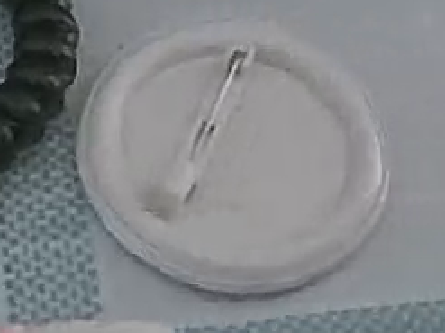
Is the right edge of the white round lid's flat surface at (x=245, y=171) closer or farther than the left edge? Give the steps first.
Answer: Normal (right, down, forward): [0.17, -0.54, -0.82]
Result: farther
